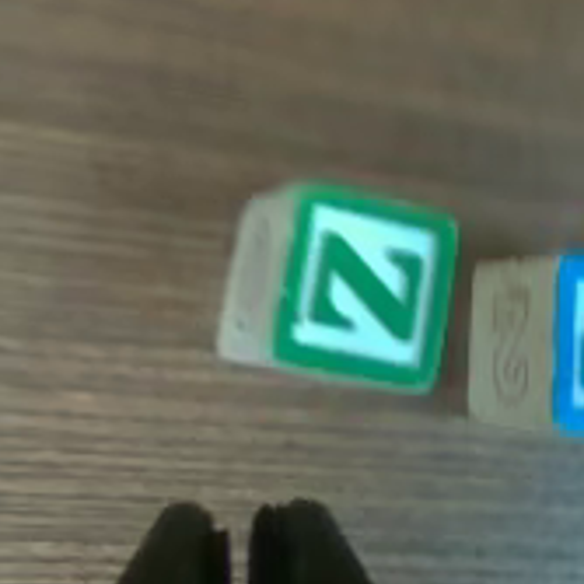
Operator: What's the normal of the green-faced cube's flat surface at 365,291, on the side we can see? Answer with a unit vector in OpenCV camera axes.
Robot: [0.24, -0.09, -0.97]
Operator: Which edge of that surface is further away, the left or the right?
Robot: Right
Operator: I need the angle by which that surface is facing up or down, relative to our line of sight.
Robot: Up by 5 deg
